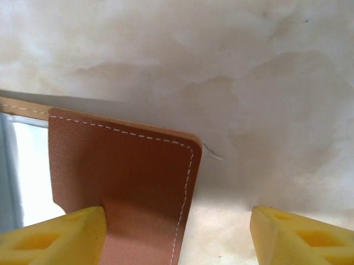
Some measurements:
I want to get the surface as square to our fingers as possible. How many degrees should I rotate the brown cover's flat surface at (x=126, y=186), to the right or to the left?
Turn it right by 6°.
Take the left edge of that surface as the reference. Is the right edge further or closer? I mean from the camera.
Closer.
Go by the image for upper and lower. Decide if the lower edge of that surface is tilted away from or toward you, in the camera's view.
Away.
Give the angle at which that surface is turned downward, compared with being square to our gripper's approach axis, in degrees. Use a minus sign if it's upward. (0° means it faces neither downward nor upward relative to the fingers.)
-5
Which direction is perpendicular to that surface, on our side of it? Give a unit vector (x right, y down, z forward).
[-0.10, 0.34, -0.94]
